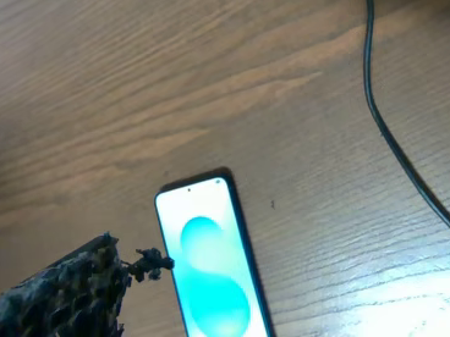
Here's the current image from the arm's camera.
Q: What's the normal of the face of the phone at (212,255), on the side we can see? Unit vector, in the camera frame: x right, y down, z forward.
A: (-0.46, 0.09, -0.88)
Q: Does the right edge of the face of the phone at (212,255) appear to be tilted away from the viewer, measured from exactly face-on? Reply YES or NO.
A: NO
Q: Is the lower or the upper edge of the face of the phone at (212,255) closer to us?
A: the upper edge
